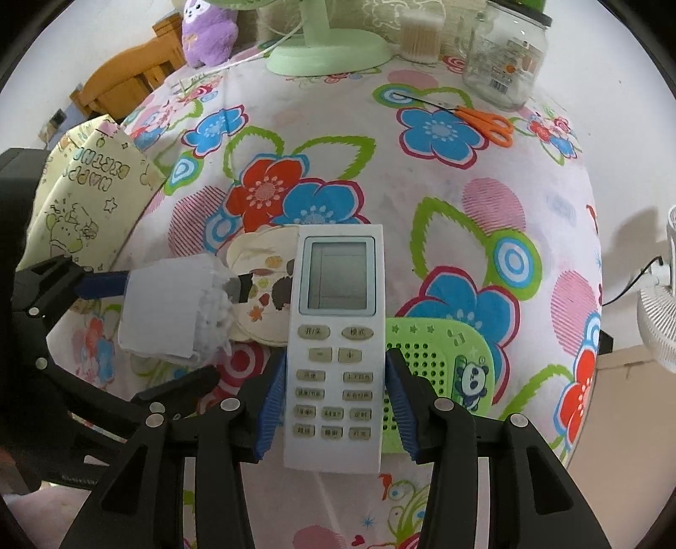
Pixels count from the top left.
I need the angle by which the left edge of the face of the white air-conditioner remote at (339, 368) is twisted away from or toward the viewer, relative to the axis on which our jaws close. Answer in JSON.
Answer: {"direction": "away", "degrees": 8}
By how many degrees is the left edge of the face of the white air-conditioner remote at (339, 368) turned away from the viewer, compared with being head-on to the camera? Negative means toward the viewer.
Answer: 7
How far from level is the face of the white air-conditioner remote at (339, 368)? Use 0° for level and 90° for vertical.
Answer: 5°.
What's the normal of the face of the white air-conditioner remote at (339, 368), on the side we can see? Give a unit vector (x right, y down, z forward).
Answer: [-0.12, -0.42, -0.90]
